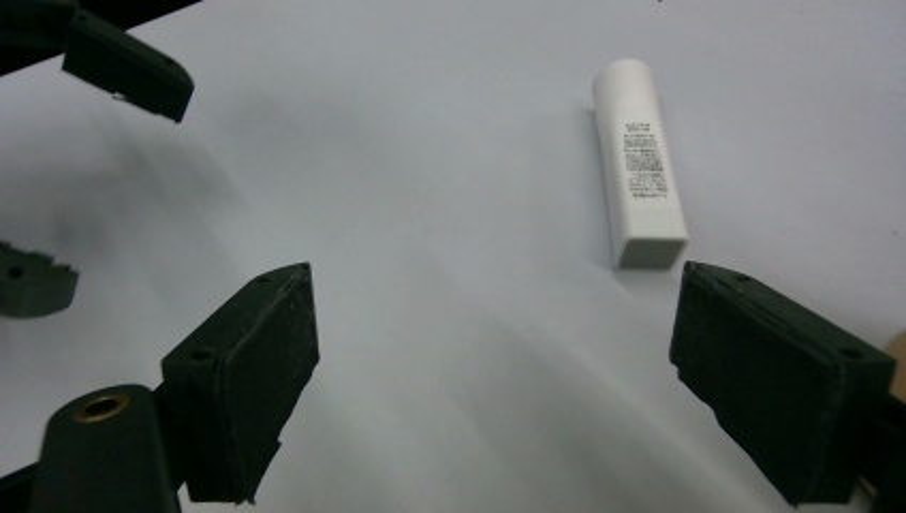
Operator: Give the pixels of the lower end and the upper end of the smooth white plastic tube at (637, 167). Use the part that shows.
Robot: (652, 269) and (621, 60)
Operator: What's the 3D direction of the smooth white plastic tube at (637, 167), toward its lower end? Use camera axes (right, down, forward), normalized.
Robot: x=-0.11, y=0.84, z=-0.53
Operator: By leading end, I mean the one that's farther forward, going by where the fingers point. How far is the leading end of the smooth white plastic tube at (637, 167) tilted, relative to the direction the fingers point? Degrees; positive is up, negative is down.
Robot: 40
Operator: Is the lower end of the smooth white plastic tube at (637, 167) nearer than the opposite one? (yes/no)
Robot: yes
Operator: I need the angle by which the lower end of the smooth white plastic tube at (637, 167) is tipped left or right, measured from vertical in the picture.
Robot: 8 deg right
